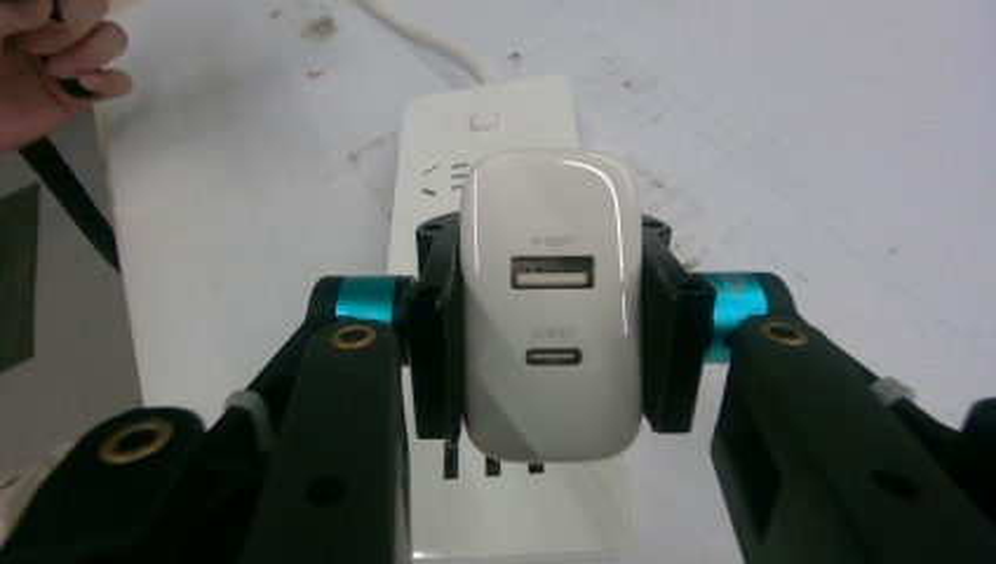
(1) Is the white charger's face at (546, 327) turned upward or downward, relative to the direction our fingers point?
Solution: upward
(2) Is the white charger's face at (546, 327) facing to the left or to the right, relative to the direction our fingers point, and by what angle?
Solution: to the left by 4 deg
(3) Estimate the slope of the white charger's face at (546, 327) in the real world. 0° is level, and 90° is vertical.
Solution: 32 deg
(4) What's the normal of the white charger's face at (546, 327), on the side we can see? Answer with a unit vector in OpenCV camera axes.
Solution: [-0.05, 0.01, -1.00]
